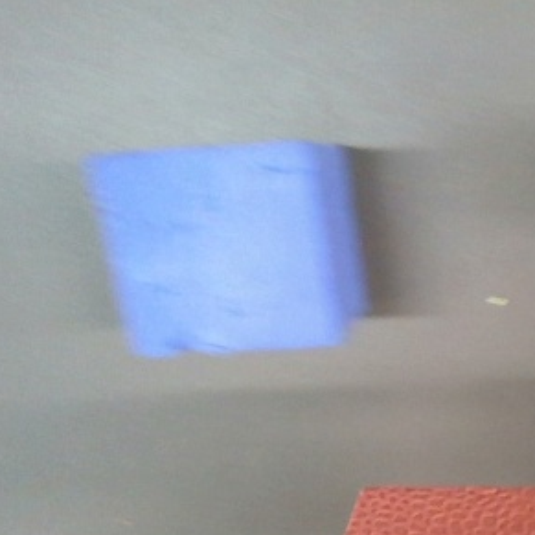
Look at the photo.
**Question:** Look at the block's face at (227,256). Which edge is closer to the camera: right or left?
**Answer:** The right edge.

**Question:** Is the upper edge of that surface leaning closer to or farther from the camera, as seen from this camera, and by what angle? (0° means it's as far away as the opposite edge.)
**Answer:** 9° closer to the camera.

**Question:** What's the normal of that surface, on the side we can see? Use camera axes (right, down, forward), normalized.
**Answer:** (-0.24, 0.16, -0.96)

